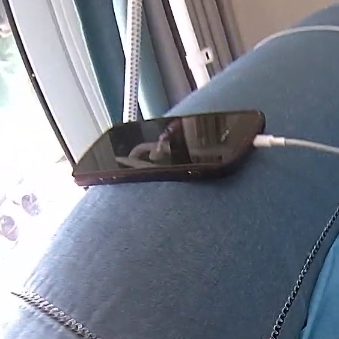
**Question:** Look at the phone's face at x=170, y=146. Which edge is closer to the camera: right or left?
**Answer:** Right.

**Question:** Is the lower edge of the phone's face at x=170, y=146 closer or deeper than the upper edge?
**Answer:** Closer.

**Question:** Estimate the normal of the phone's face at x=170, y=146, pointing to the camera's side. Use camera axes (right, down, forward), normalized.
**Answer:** (-0.34, -0.79, -0.52)

